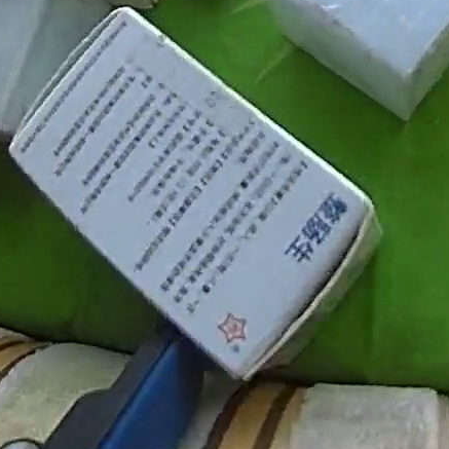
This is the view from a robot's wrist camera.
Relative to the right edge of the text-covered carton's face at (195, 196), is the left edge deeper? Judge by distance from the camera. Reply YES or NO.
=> YES
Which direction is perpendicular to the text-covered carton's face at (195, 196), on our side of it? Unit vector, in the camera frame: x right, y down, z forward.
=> x=-0.29, y=-0.11, z=-0.95
